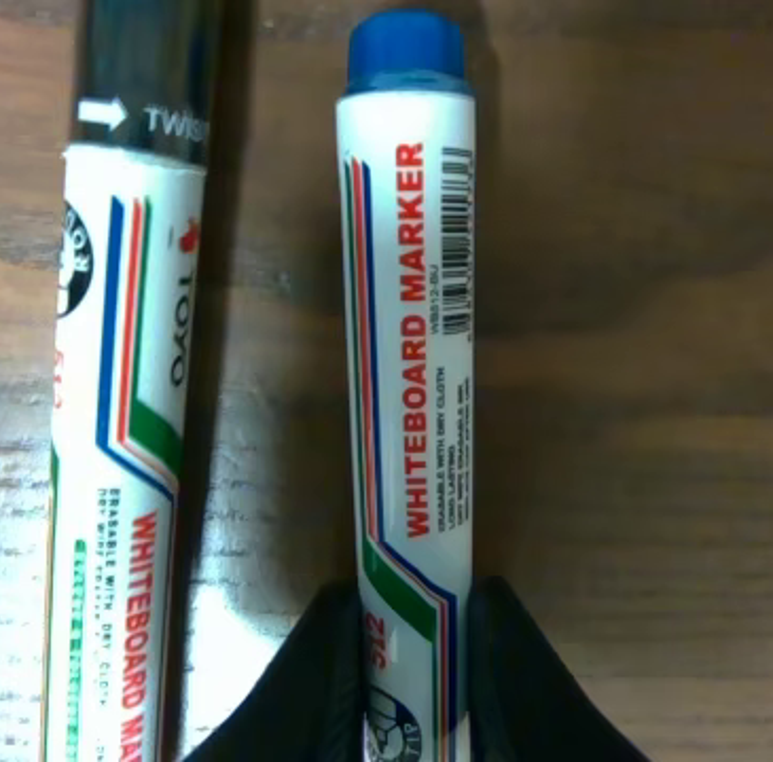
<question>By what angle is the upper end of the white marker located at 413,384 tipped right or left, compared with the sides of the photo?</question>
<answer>left by 2°</answer>
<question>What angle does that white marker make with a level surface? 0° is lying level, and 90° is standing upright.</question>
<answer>1°</answer>
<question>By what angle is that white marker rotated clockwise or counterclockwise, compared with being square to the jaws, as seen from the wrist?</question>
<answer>counterclockwise by 2°</answer>
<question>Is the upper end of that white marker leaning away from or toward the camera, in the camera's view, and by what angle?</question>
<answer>toward the camera by 14°</answer>
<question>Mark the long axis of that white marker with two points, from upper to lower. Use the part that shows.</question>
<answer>401,11 and 425,761</answer>
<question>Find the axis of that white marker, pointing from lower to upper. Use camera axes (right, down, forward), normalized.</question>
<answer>(-0.04, -0.98, -0.19)</answer>
